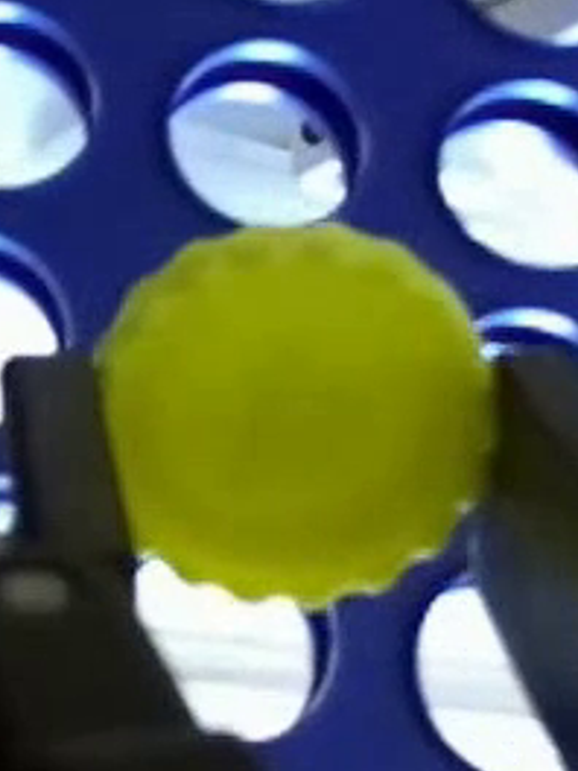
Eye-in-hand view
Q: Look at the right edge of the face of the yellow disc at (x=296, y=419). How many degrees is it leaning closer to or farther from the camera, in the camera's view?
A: 11 degrees farther.
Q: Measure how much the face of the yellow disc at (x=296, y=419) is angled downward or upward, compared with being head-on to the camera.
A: 1 degree up.
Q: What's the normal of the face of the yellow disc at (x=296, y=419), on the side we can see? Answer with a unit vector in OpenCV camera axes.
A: x=0.18, y=-0.03, z=-0.98
